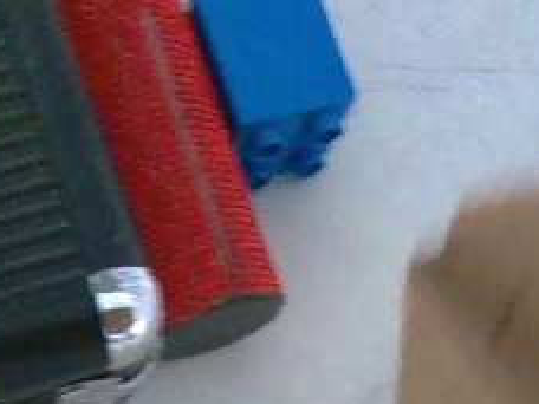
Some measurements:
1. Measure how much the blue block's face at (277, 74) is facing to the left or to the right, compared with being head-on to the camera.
Right by 16°.
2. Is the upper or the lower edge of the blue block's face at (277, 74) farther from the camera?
Upper.
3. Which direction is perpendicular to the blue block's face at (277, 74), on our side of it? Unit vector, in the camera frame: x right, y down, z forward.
x=0.23, y=-0.45, z=-0.86
